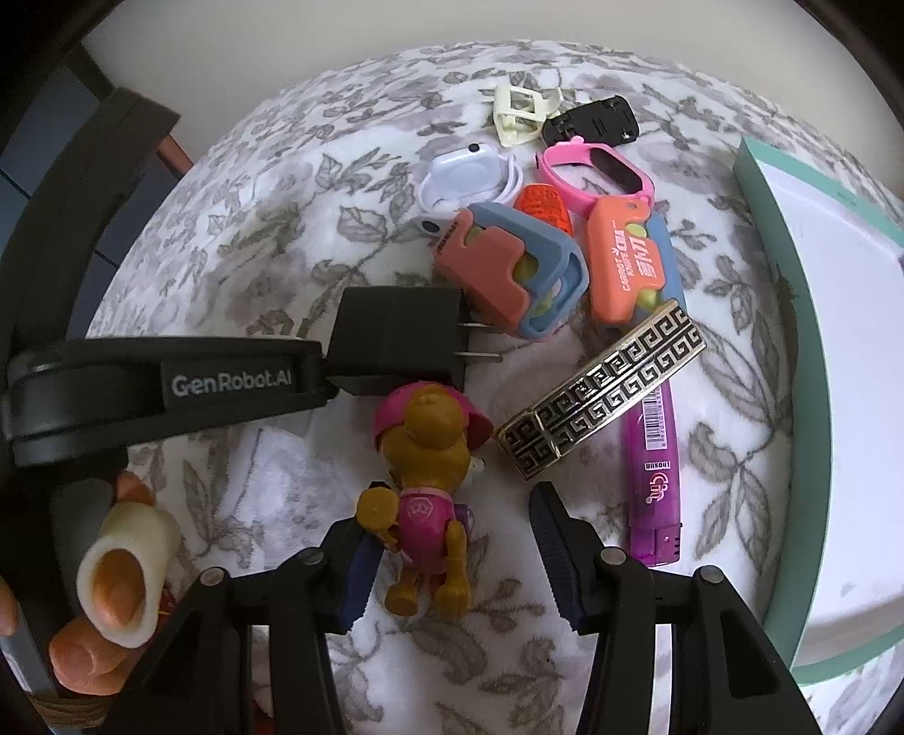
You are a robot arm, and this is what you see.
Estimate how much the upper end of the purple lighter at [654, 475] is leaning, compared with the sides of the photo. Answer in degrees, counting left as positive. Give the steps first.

Ends: upper [647, 383]; lower [651, 566]
Result: 1

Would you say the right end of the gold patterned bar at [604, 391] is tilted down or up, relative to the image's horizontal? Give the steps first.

Ends: right [692, 319]; left [511, 460]
Result: Up

